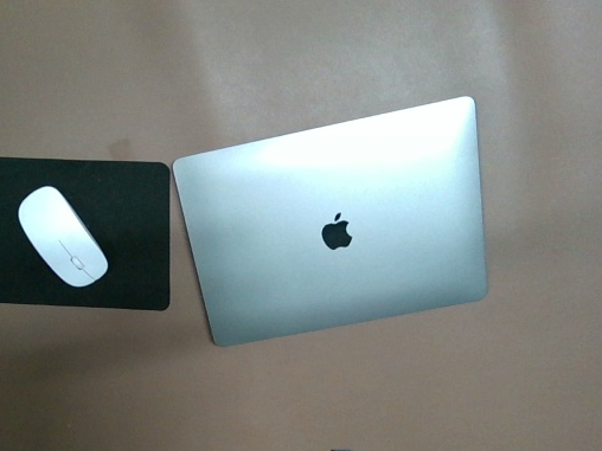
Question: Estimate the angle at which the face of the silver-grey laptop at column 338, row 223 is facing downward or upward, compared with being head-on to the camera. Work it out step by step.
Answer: Normal (right, down, forward): [0.12, 0.13, -0.98]
Result: down by 8 degrees

